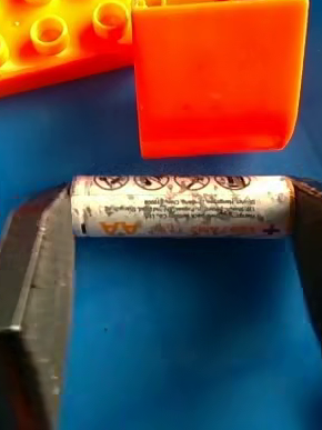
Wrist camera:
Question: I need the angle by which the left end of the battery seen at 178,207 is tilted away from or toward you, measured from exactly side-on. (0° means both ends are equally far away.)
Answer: toward me by 5°

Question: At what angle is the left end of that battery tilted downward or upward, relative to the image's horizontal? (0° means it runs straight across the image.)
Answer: 0°

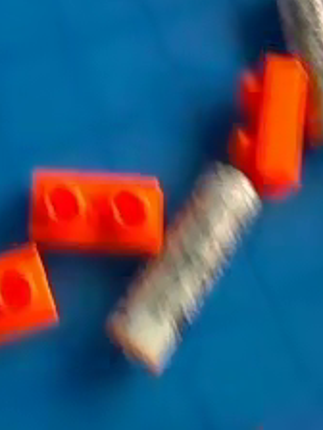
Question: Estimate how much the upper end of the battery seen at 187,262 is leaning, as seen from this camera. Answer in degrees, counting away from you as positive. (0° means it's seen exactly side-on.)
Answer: 13

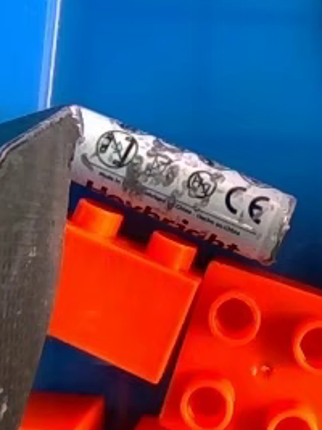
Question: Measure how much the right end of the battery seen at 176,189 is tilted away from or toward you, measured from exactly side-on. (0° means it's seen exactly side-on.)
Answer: toward me by 8°

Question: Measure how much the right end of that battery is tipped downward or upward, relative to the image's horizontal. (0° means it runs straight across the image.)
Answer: downward by 23°

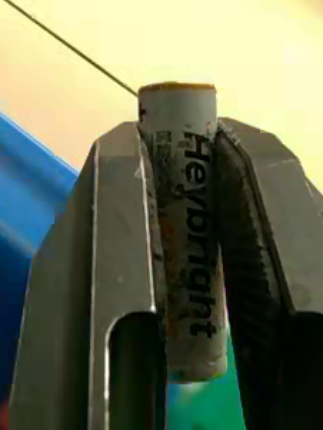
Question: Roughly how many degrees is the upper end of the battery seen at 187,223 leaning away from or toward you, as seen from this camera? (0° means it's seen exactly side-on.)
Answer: toward me by 6°

